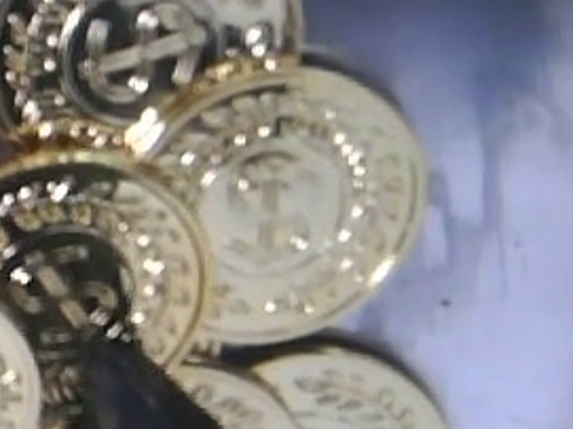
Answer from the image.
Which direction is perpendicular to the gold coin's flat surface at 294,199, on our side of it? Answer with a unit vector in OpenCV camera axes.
x=0.35, y=0.41, z=-0.84
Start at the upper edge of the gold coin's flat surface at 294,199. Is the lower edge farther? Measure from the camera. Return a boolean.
true
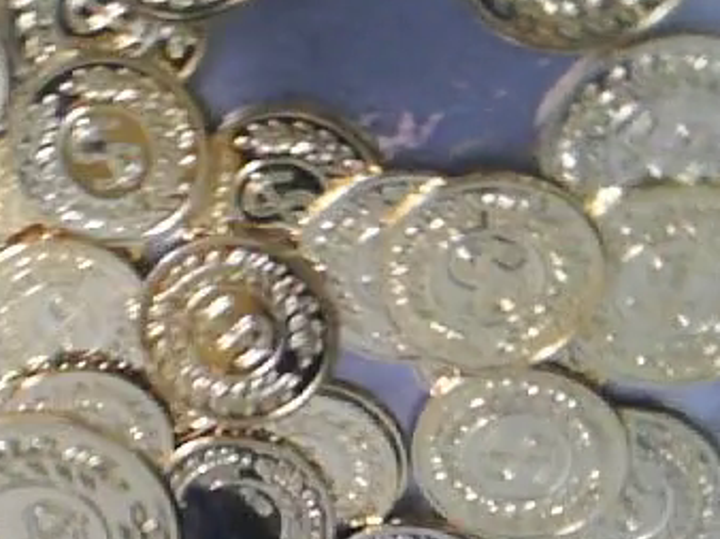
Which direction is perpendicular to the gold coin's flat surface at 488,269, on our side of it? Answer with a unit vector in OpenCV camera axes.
x=0.02, y=0.35, z=-0.94
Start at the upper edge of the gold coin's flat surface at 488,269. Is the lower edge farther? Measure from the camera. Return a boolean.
true
